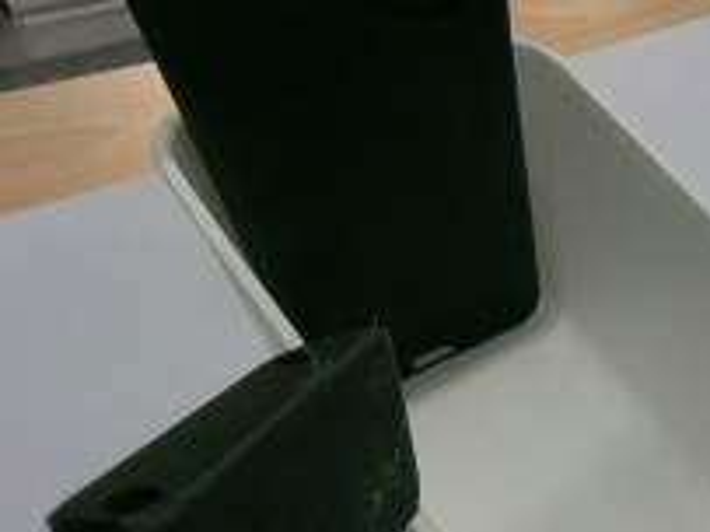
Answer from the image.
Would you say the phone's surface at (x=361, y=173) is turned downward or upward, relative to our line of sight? downward
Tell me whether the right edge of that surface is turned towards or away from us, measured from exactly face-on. away from us
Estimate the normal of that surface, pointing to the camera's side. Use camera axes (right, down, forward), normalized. (0.37, 0.52, -0.77)
